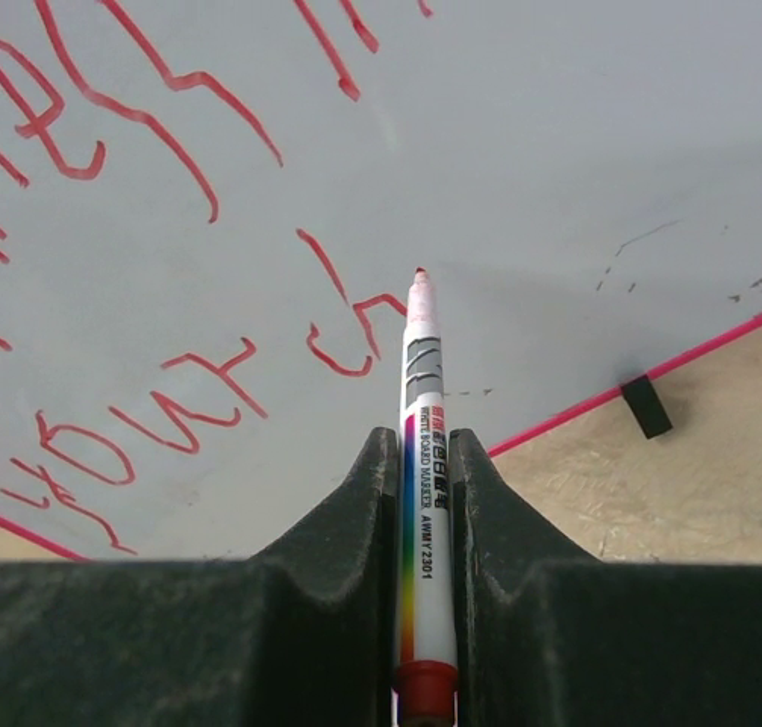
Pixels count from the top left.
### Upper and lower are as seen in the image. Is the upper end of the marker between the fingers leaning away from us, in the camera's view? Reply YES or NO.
YES

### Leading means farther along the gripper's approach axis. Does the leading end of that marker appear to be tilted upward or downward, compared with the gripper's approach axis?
Down.

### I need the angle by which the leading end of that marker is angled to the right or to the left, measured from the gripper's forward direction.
1 degree left.

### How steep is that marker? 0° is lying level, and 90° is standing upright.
32 degrees.

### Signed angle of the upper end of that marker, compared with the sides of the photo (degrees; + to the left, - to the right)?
1

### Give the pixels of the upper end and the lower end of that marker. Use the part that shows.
column 421, row 268 and column 427, row 726

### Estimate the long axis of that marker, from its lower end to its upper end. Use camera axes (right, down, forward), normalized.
(0.05, -0.51, 0.86)

